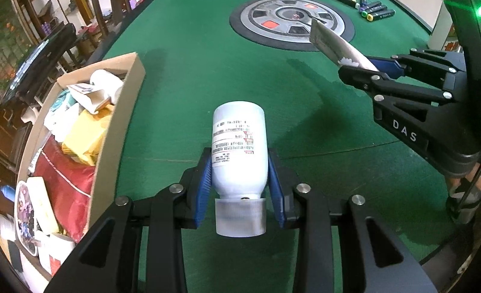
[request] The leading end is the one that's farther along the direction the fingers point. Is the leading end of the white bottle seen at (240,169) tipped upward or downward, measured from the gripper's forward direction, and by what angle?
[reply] Upward by 49 degrees
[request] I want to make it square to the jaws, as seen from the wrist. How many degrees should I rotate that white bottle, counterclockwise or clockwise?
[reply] Turn it clockwise by 2 degrees
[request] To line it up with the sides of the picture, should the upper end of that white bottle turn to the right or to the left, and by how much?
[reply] Turn it to the right by 1 degree
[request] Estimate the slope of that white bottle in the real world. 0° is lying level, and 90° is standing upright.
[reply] 12 degrees
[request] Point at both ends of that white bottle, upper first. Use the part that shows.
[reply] (238,101) and (241,237)
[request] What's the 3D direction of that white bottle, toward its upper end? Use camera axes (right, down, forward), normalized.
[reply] [-0.02, -0.97, 0.23]
